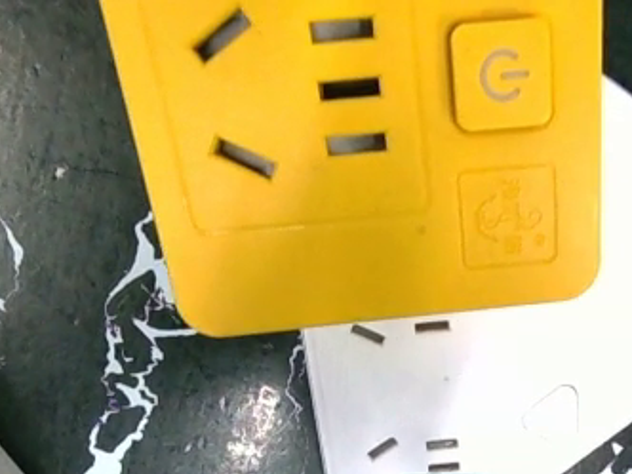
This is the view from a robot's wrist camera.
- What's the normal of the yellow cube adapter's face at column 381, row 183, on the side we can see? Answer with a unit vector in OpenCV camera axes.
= (0.02, 0.19, -0.98)
